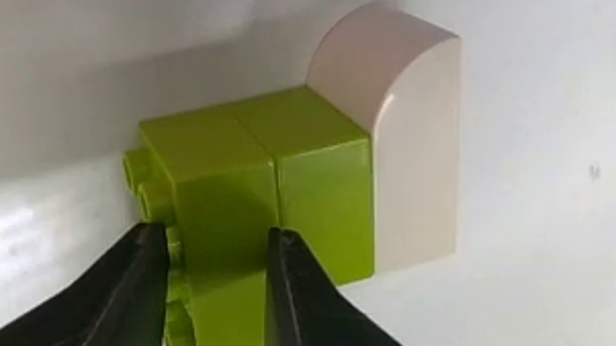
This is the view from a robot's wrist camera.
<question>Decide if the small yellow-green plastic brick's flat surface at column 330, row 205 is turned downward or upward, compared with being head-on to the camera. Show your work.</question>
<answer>Normal (right, down, forward): x=0.41, y=0.36, z=-0.84
Result: down</answer>
